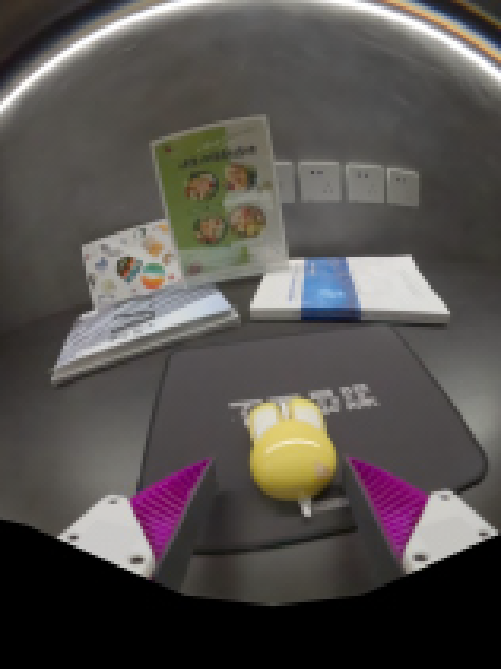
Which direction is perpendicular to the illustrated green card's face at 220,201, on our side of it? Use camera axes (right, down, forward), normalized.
x=0.02, y=0.52, z=-0.85

